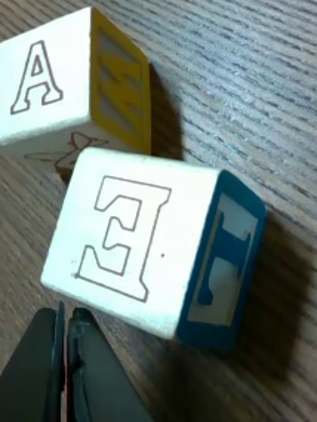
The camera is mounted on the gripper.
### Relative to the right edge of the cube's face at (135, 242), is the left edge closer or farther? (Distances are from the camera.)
farther

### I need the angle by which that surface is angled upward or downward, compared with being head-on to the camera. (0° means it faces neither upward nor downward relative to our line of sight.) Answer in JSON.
{"direction": "up", "degrees": 10}

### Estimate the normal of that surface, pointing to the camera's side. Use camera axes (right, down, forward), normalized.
(-0.43, -0.20, -0.88)

